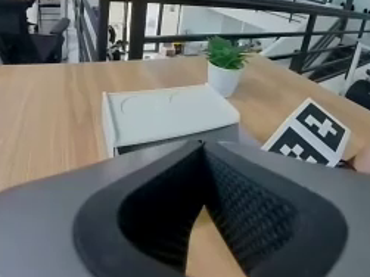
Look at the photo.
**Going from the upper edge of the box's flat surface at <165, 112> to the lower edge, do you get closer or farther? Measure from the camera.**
Closer

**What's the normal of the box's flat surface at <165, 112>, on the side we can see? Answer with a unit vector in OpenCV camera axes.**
[0.12, -0.72, -0.69]

